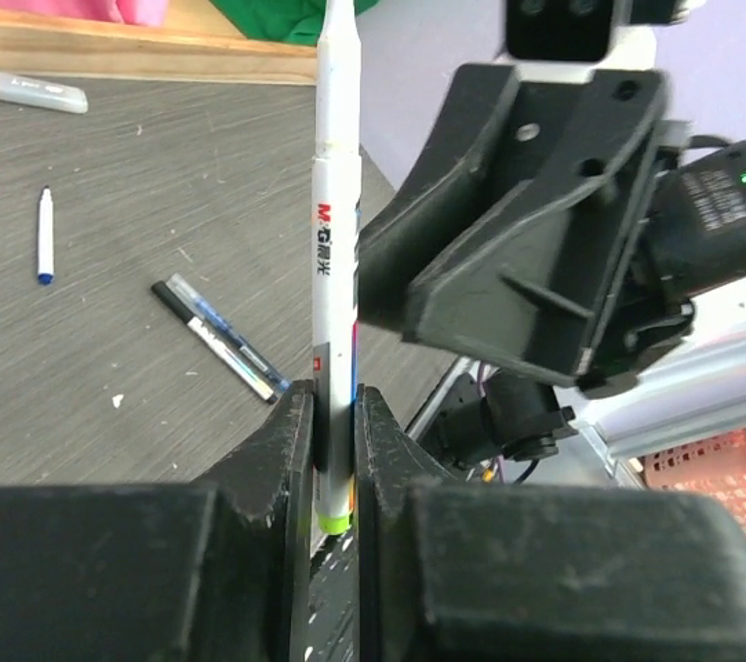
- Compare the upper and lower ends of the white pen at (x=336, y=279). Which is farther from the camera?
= Lower.
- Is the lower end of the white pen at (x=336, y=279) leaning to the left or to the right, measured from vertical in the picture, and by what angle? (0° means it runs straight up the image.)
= Left by 1°.
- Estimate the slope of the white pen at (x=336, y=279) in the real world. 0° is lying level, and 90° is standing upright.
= 41°.
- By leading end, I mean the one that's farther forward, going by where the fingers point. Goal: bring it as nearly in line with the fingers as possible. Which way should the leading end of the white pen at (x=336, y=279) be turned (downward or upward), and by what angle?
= Turn it down by 62°.
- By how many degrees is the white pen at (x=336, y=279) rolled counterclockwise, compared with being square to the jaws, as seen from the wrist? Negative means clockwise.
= 0
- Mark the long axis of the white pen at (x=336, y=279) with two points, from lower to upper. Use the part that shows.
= (x=332, y=534) and (x=341, y=0)
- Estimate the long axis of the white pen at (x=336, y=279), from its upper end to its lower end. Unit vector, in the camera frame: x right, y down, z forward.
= x=-0.04, y=0.93, z=0.38
